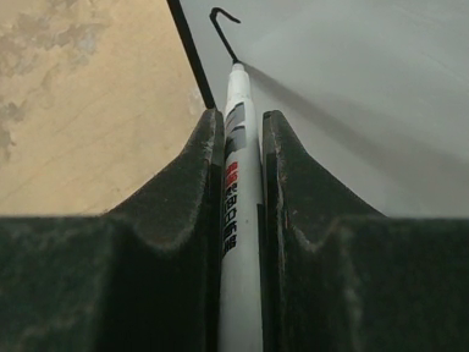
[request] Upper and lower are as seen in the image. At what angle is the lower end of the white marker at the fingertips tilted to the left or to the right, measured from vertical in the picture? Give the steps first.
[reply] Ends: lower column 242, row 351; upper column 242, row 62
Result: 0 deg
